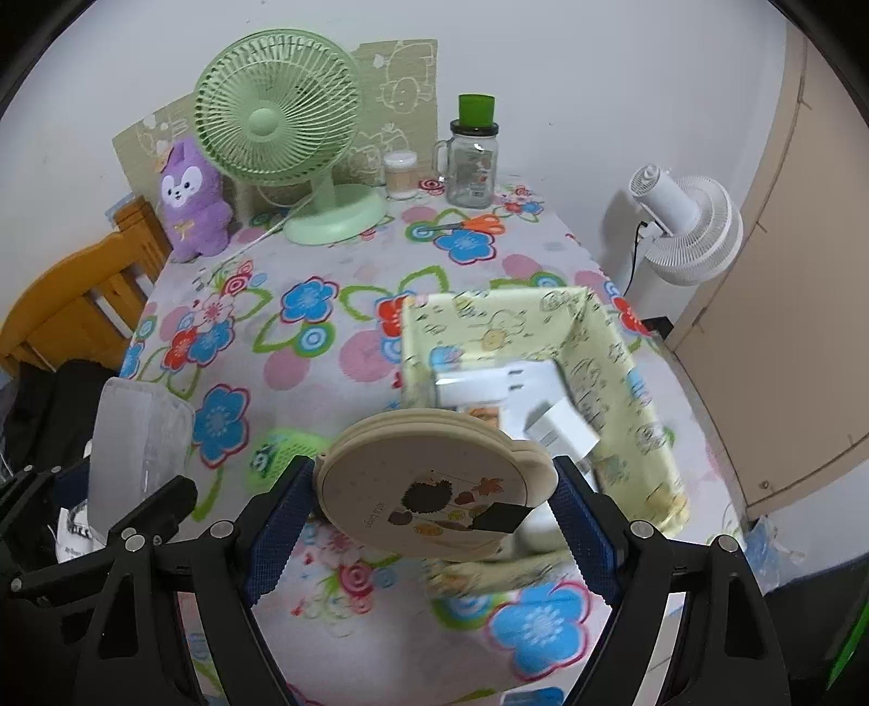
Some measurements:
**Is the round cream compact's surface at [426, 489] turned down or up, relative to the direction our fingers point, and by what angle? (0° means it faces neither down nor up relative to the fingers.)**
13 degrees down

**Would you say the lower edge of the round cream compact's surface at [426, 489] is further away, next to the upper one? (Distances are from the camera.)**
yes

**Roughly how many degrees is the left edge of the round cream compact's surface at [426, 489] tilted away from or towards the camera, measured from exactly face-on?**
2 degrees away from the camera

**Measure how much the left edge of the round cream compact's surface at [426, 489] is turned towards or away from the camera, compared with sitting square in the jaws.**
1 degree away from the camera

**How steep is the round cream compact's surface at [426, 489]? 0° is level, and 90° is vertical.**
61 degrees

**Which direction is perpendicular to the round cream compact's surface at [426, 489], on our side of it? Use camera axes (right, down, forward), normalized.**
x=0.00, y=0.41, z=-0.91

